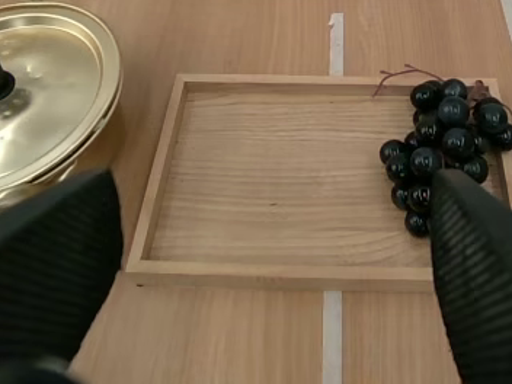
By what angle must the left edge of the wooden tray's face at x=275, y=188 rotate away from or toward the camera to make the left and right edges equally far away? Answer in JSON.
{"turn": "toward", "degrees": 7}
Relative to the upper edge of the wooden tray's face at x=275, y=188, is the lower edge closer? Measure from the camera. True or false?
True
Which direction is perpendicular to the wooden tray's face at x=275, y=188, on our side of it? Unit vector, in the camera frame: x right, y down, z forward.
x=-0.13, y=-0.43, z=-0.89
